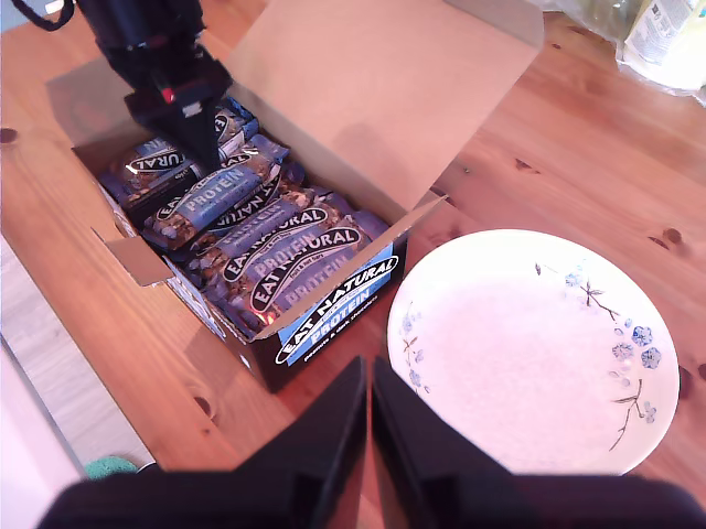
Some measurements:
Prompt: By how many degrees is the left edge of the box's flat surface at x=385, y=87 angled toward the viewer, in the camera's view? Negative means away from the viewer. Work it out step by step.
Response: Normal (right, down, forward): x=-0.38, y=-0.18, z=-0.91
Result: -22

